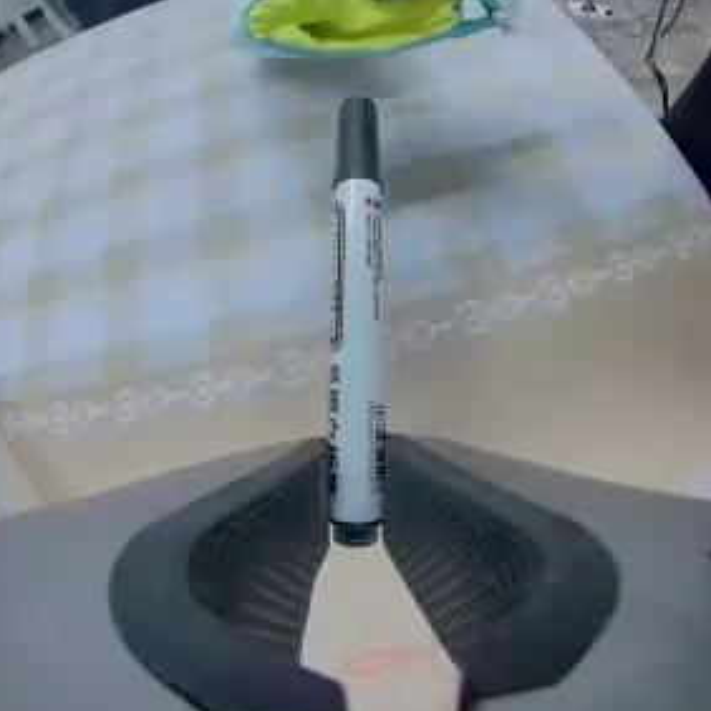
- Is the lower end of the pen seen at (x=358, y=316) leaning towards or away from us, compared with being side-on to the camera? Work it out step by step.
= Ends: lower (x=356, y=545); upper (x=358, y=99)
Axis, upper to lower (right, down, forward): [-0.01, 0.99, -0.15]
Result: towards us
